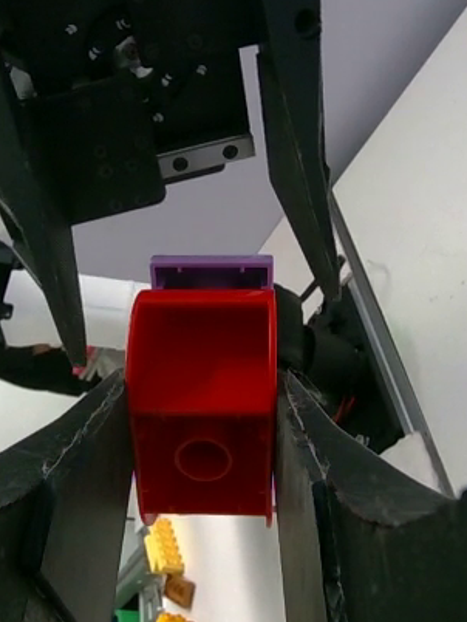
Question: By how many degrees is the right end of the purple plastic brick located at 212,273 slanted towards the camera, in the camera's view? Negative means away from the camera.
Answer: 5

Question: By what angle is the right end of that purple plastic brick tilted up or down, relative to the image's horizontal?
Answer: Up by 2°.

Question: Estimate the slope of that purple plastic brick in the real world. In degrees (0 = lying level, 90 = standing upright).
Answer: 57°.

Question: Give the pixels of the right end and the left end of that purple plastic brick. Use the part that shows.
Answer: 272,271 and 151,275

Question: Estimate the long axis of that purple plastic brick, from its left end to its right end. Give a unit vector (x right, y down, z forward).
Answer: [1.00, -0.03, -0.05]

